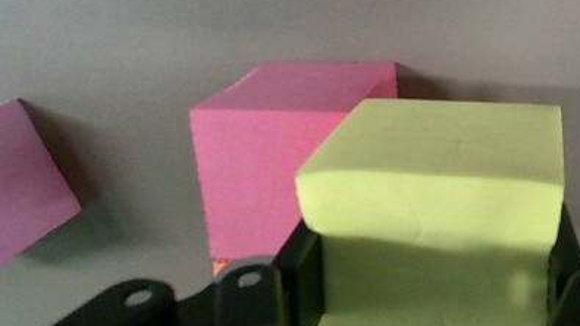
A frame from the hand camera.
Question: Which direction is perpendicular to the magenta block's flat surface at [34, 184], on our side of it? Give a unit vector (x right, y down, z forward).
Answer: [0.83, -0.26, -0.50]

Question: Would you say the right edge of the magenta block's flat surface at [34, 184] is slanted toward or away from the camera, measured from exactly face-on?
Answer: away

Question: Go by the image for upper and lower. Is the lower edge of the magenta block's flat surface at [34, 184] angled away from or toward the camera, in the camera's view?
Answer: toward

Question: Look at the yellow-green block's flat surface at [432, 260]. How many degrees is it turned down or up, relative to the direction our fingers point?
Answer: down by 6 degrees

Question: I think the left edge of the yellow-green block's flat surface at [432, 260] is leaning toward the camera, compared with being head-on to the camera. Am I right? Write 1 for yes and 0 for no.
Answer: 0

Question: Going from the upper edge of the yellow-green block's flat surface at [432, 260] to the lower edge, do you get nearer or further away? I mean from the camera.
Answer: further away

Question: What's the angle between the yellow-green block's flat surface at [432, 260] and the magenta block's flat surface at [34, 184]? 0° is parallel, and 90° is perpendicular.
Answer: 89 degrees

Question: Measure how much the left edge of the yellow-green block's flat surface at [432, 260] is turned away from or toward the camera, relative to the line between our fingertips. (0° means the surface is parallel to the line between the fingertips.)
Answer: away by 4 degrees

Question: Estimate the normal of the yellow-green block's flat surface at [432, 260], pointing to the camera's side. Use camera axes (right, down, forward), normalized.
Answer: [-0.36, 0.39, -0.85]

